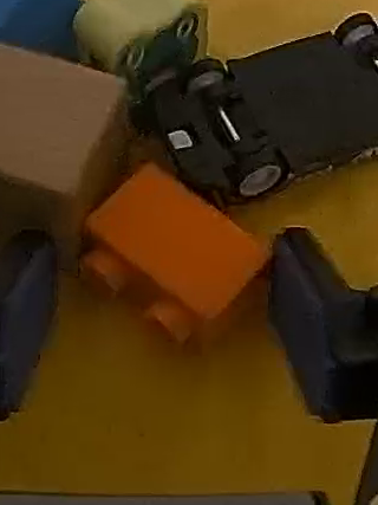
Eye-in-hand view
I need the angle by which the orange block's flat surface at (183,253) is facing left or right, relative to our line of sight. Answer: 2° right
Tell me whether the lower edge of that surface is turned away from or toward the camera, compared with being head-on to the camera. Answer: Toward
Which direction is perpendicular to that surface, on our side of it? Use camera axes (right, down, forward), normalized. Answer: [0.04, -0.42, -0.91]
